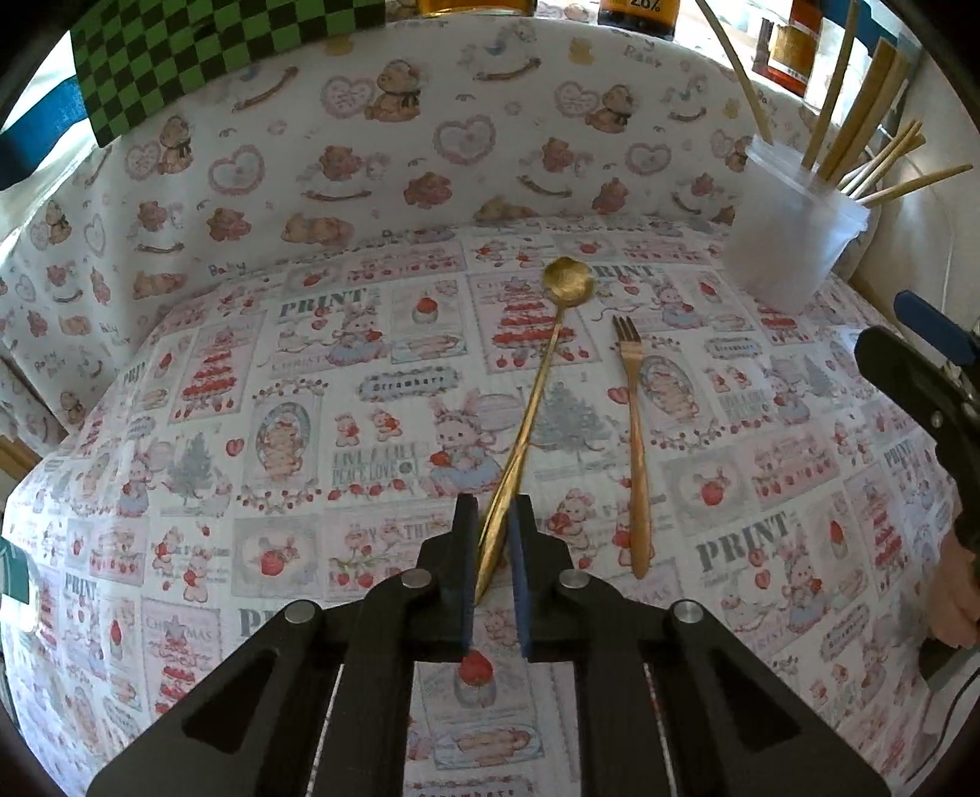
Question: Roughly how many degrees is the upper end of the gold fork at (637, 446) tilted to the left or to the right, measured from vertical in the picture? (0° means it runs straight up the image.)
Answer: 3° left

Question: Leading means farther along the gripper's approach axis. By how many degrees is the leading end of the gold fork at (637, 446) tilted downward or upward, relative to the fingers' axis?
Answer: 43° up

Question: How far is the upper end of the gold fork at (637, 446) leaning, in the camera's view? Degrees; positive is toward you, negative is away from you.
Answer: -31

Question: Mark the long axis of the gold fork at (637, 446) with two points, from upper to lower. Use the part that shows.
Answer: (625, 314) and (638, 578)

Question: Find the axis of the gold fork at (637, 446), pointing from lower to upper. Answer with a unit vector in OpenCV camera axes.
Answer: x=0.14, y=-0.82, z=0.55

